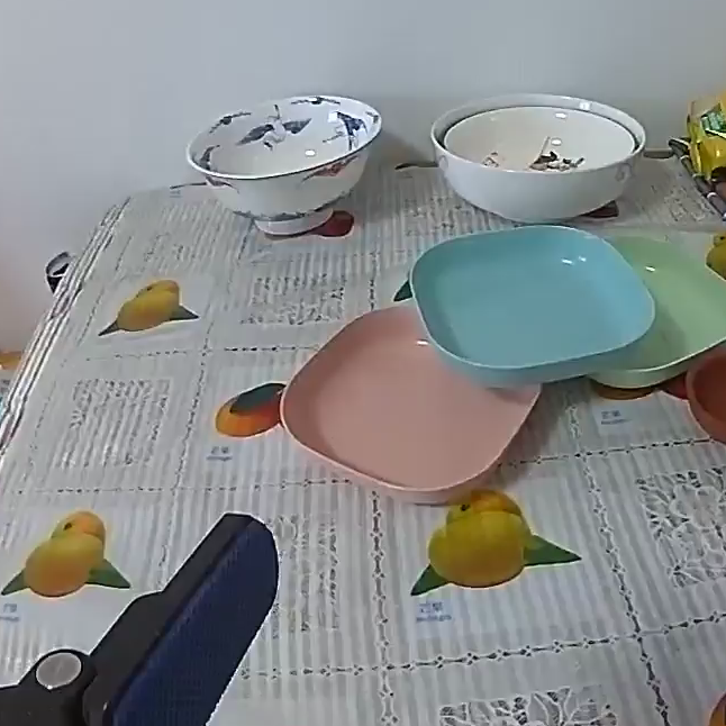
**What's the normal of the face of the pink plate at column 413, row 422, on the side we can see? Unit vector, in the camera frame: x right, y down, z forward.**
x=-0.18, y=-0.71, z=-0.69

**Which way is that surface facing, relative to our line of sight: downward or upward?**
up

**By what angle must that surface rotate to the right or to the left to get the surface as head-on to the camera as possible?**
turn it right by 10 degrees

